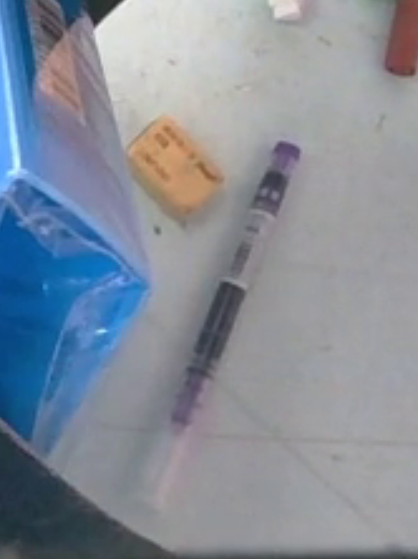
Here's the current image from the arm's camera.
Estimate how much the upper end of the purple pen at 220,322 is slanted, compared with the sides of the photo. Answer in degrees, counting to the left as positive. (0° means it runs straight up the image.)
-22
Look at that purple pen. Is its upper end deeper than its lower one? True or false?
true
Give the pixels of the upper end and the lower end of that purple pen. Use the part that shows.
291,143 and 148,500
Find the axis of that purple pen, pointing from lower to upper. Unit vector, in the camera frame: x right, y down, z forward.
x=0.36, y=-0.91, z=0.19
